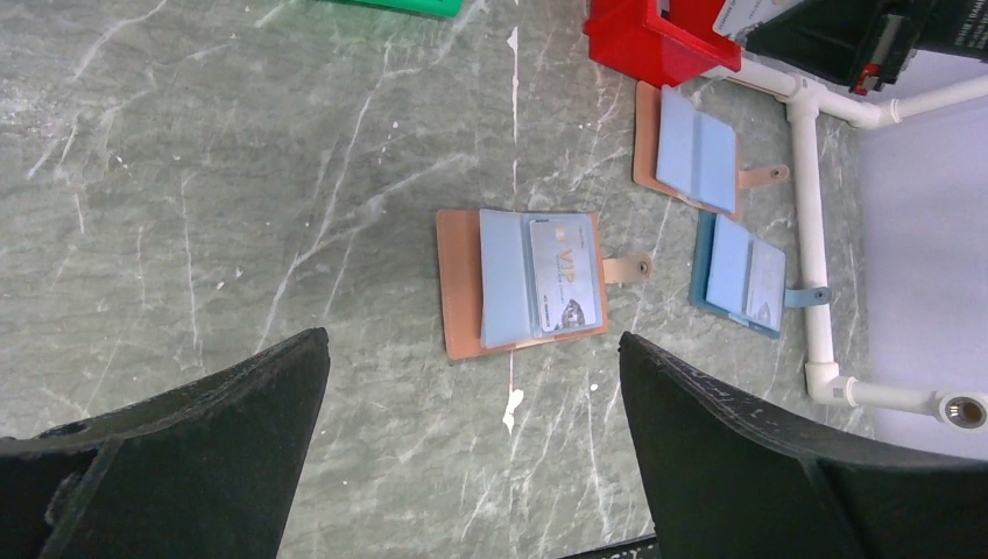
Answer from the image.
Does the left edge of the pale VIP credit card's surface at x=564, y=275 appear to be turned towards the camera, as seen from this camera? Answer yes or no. Yes
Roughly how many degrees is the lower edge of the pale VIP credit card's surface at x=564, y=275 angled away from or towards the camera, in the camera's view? Towards by 6°
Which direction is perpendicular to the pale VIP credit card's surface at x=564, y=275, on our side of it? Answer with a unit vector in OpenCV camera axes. x=0.49, y=-0.07, z=-0.87
